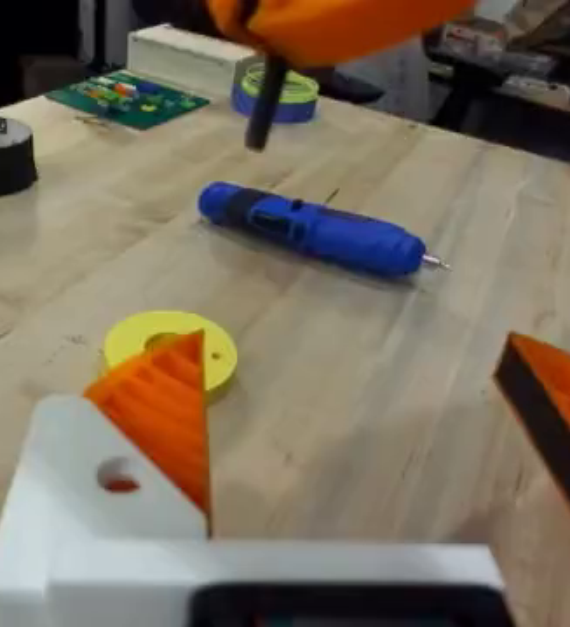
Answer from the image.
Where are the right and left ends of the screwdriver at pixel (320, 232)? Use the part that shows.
(448, 268) and (199, 197)

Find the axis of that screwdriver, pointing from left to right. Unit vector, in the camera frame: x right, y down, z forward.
x=0.93, y=0.31, z=-0.19

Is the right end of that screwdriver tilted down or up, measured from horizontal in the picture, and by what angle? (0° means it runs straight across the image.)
down by 16°

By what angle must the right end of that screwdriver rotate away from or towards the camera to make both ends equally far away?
turn it away from the camera by 11°

